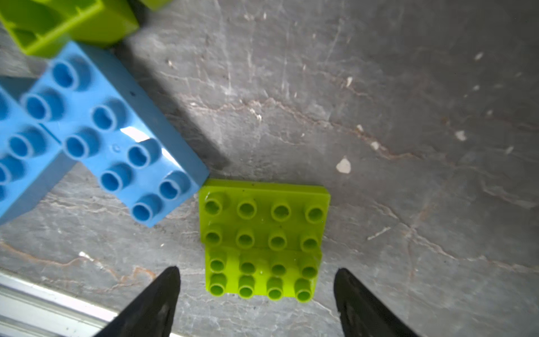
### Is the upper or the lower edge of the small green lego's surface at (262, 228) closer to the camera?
upper

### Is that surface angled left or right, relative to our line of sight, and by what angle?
0 degrees

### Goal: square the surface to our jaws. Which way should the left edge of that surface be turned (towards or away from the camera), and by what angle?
turn it 2 degrees towards the camera

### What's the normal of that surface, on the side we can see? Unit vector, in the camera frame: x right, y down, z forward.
[0.03, 0.30, -0.95]

